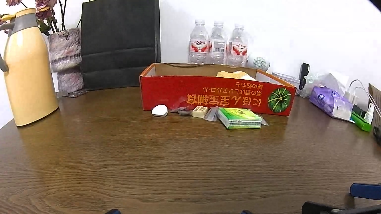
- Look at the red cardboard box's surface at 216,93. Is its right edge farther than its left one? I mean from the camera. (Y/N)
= Y
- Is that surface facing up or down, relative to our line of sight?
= down
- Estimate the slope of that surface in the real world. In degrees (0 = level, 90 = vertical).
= 88°
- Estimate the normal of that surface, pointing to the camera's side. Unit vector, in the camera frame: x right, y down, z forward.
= x=0.07, y=0.38, z=-0.92
